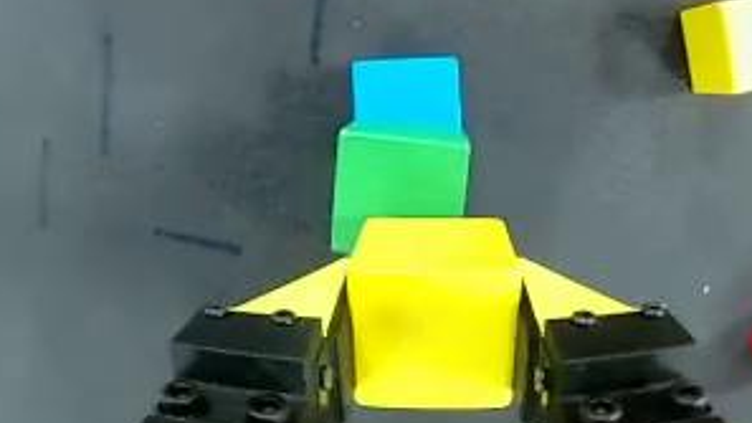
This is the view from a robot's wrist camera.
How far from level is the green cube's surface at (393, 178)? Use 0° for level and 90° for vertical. 1 deg
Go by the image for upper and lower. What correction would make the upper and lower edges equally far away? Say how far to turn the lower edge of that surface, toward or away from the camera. Turn it 10 deg toward the camera
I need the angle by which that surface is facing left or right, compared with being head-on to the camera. 5 deg left
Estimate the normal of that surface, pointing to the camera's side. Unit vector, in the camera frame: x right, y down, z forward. x=-0.11, y=0.23, z=-0.97
